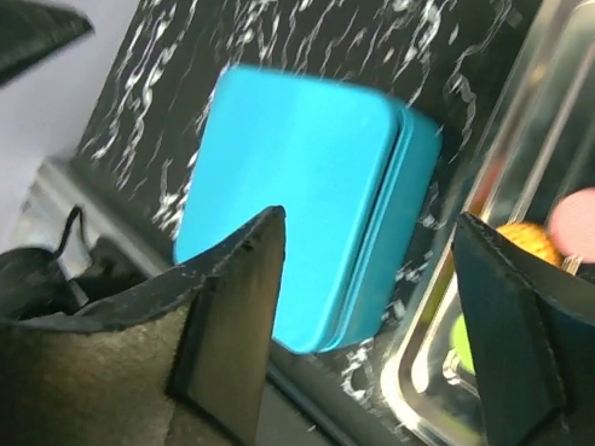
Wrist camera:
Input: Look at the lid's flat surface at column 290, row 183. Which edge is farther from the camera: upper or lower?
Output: The upper edge
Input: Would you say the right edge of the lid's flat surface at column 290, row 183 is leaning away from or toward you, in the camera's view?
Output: Toward me
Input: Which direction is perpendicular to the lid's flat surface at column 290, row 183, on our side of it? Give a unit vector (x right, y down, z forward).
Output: (-0.65, -0.09, -0.75)
